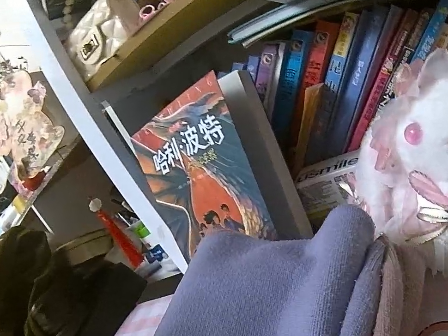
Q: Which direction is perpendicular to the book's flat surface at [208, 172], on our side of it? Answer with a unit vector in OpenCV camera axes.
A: [-0.68, 0.28, -0.68]
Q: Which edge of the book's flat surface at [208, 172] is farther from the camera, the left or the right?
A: the left edge
